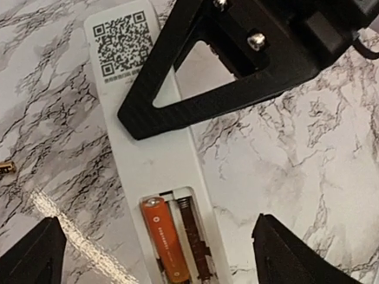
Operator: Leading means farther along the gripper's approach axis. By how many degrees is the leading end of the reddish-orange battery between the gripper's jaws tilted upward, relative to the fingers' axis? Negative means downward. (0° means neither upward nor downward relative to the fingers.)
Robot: 61
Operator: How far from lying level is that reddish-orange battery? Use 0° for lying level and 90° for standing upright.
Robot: 33 deg
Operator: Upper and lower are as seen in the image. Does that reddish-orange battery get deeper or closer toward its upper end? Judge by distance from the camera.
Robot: closer
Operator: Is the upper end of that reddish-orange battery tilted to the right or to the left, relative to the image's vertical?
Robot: left
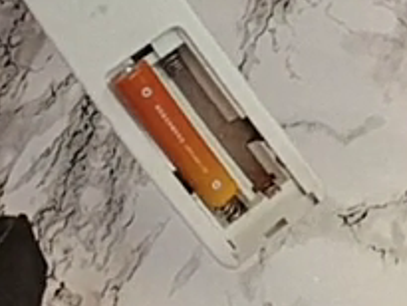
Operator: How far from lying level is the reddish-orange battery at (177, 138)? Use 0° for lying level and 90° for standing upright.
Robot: 37 deg
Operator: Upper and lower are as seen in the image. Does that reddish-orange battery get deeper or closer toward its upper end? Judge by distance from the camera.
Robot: closer
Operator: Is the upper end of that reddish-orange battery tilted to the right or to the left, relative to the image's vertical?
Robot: left
